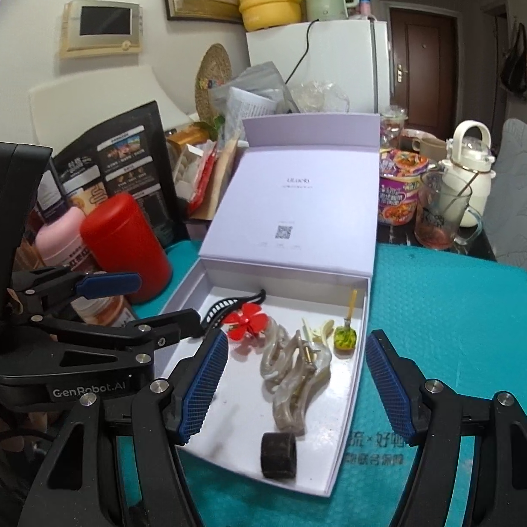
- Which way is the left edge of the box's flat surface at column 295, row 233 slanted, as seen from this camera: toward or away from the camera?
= Away from the camera.
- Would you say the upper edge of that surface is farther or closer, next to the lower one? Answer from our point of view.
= Farther.
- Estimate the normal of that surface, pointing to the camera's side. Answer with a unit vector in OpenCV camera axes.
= (-0.30, -0.45, -0.84)
